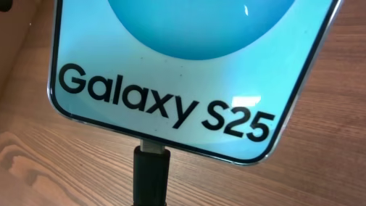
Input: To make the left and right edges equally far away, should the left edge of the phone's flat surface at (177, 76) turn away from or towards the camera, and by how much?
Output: Turn it 2 deg towards the camera.
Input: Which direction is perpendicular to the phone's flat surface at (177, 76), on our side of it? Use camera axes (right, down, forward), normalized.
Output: x=-0.01, y=0.12, z=-0.99
